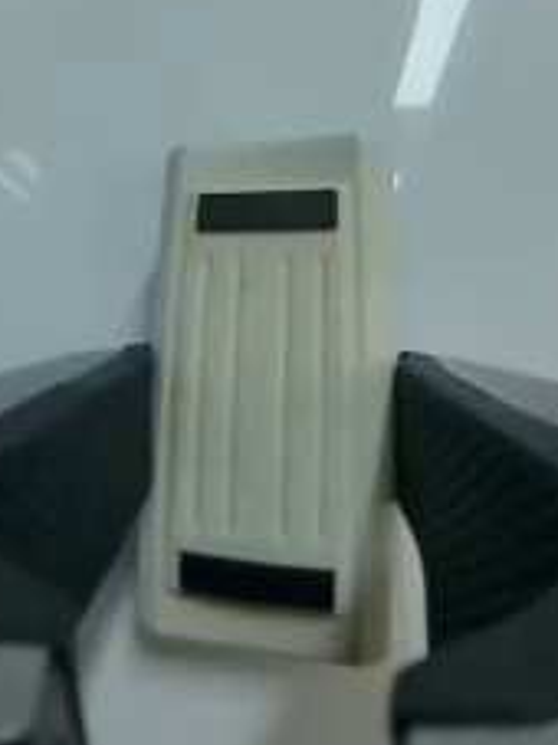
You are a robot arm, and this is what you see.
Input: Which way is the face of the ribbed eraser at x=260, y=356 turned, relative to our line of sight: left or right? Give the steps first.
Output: Normal (right, down, forward): [-0.11, 0.01, -0.99]
Result: left
